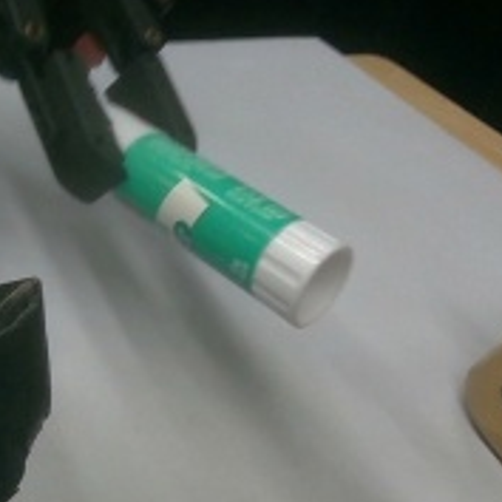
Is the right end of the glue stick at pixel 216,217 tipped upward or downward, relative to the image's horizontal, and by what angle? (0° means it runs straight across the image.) 36 degrees down
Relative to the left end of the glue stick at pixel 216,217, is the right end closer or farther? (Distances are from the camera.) Closer
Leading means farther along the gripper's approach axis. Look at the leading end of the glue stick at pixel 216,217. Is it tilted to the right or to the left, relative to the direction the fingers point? Left
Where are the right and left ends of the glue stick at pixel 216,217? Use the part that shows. 332,302 and 95,129
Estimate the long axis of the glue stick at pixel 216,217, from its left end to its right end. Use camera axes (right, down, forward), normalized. [0.71, 0.52, -0.47]
